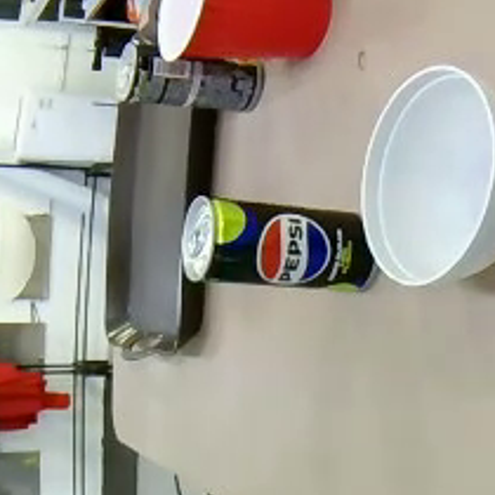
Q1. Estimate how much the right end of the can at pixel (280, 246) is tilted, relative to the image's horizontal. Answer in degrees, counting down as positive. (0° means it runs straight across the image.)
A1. 6

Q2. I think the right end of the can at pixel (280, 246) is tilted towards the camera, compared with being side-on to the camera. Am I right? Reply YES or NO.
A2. NO

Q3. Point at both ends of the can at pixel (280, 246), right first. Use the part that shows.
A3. (378, 257) and (183, 237)

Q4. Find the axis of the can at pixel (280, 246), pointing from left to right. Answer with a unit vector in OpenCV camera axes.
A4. [0.93, 0.10, 0.36]

